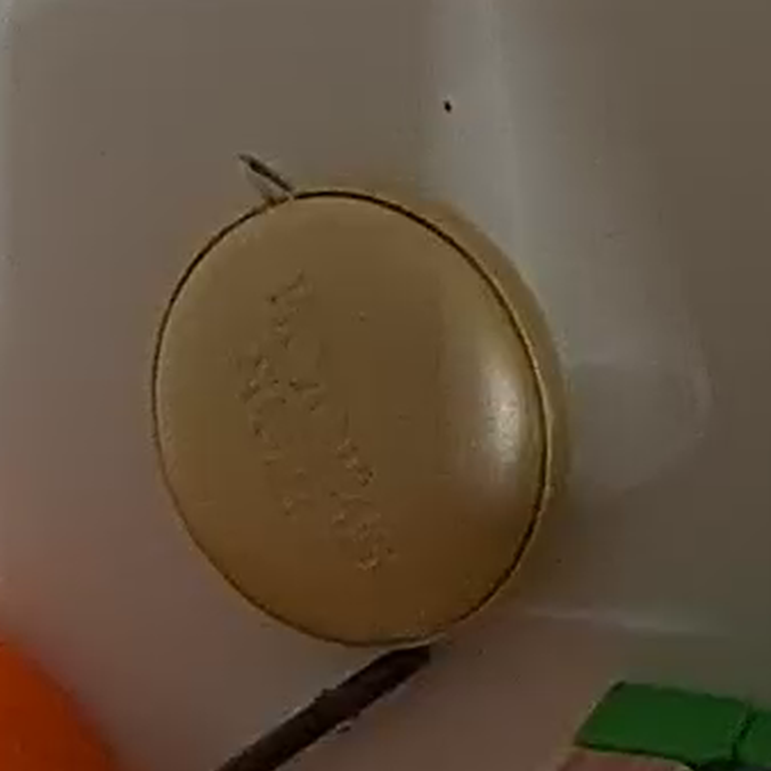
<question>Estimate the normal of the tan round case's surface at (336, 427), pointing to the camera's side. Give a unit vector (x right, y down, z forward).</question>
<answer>[-0.38, 0.16, -0.91]</answer>
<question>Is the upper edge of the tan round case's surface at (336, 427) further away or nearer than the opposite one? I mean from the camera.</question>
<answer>nearer</answer>
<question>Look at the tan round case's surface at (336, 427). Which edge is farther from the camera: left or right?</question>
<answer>the left edge</answer>
